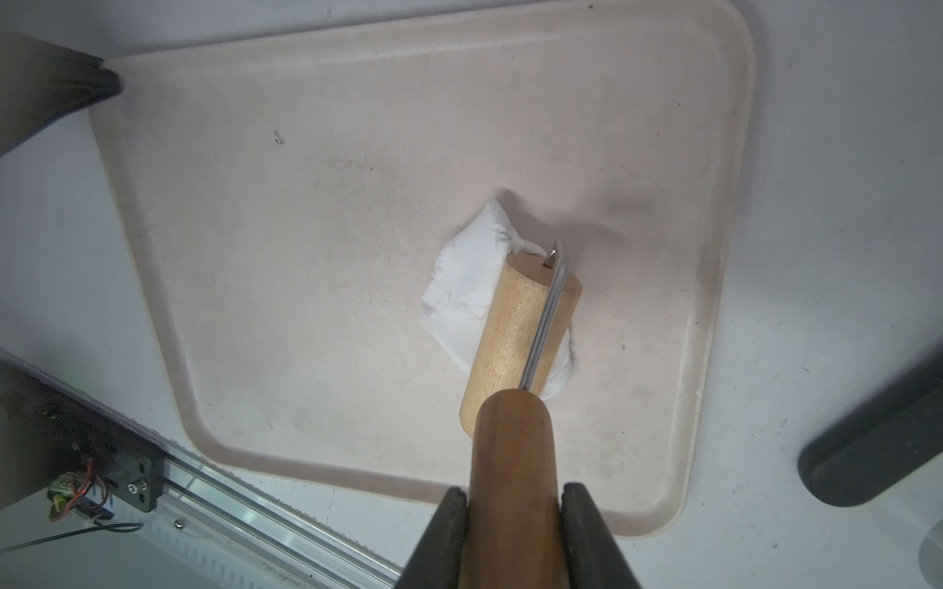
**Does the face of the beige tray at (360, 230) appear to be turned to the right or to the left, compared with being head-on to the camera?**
to the left

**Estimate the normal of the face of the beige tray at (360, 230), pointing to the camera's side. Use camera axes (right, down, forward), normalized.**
x=-0.24, y=0.25, z=-0.94

